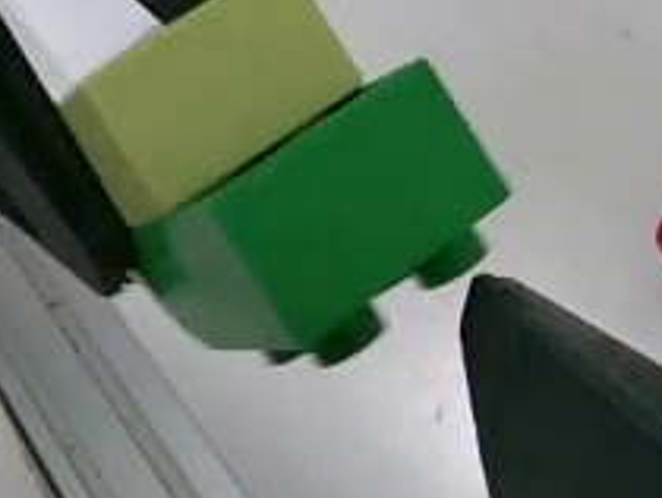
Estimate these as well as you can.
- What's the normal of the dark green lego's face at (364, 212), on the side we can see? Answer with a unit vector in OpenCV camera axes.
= x=0.28, y=-0.11, z=-0.95
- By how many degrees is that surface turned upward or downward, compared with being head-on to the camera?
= up by 9°
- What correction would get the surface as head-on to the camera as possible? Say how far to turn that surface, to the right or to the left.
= turn it left by 18°
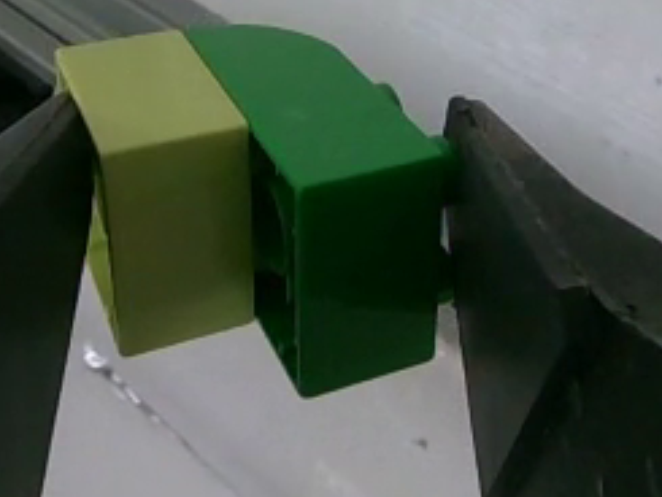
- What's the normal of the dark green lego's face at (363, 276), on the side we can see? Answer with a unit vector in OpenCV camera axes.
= x=0.34, y=0.59, z=-0.74
